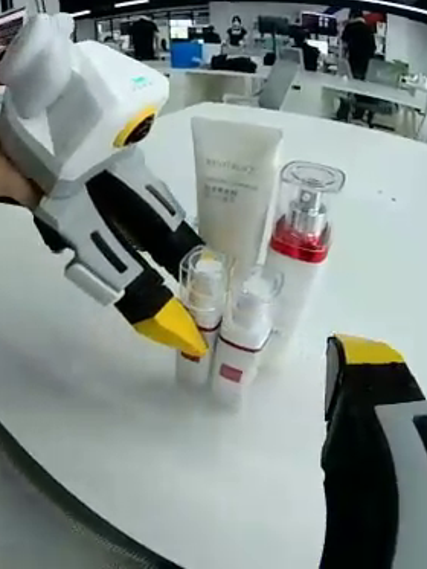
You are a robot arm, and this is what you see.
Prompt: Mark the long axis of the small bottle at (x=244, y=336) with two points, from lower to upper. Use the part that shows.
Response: (x=222, y=404) and (x=261, y=267)

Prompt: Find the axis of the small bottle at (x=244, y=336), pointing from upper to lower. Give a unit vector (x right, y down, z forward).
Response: [-0.11, 0.80, 0.59]

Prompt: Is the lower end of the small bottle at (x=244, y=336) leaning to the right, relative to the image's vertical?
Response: No.

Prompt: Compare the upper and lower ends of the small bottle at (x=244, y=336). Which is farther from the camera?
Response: Lower.

